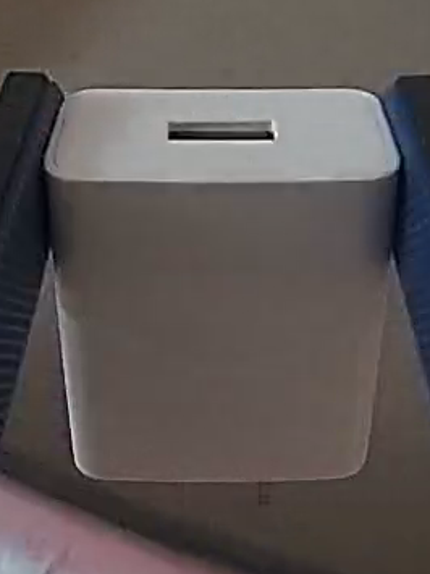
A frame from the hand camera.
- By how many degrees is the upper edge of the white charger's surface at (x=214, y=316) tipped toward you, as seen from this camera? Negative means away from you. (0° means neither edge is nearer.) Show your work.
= Normal (right, down, forward): (0.02, 0.64, -0.76)
Result: 42
